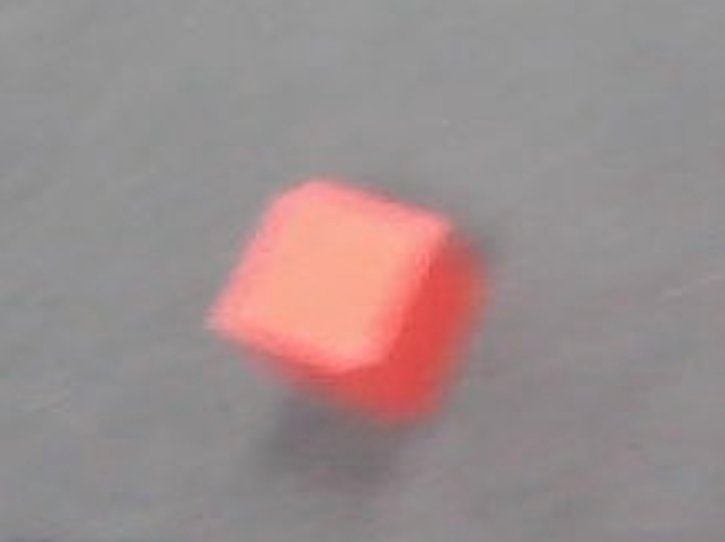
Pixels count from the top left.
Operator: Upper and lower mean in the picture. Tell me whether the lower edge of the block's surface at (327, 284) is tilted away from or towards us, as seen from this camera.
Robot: Towards us
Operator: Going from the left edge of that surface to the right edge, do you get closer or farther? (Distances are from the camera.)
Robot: Closer
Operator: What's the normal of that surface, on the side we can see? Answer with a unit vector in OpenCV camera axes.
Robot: (-0.29, -0.44, -0.85)
